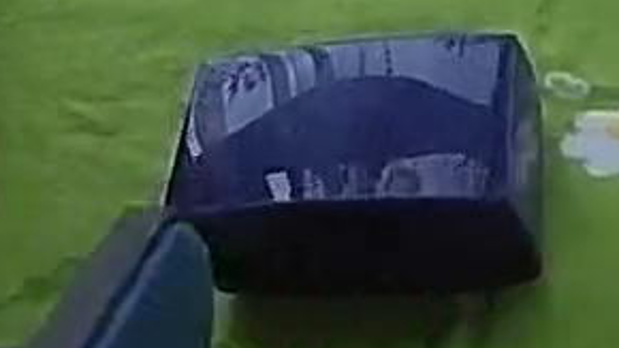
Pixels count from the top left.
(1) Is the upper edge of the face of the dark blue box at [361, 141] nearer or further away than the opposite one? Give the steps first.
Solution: Normal (right, down, forward): [-0.27, -0.50, -0.82]
Result: Further away.
